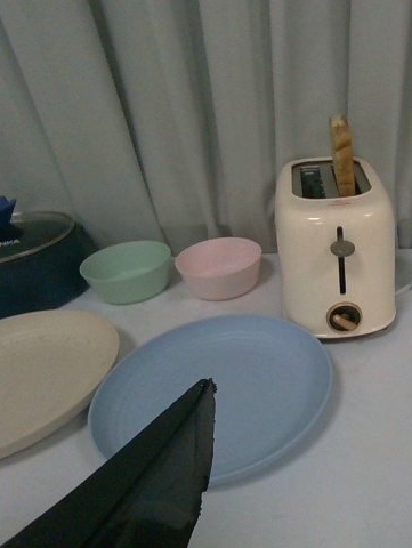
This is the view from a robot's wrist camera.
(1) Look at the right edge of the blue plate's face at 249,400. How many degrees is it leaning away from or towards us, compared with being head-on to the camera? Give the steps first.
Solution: Normal (right, down, forward): (-0.19, -0.86, -0.48)
Result: towards by 13 deg
